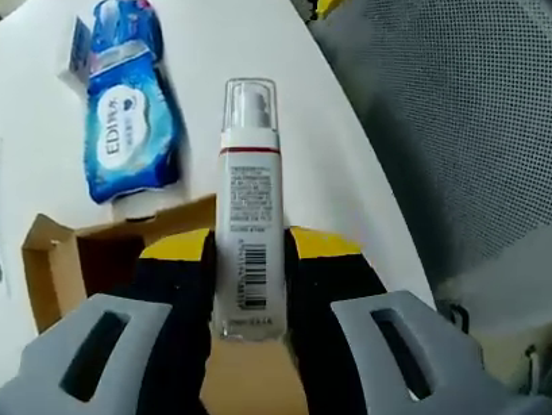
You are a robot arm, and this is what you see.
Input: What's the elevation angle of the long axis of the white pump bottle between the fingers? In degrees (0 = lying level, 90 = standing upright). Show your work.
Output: Ends: upper (249, 78); lower (252, 341)
Axis, lower to upper (right, down, forward): (-0.05, -0.97, 0.22)
Up: (-0.06, -0.11, -0.99)
Result: 6 degrees
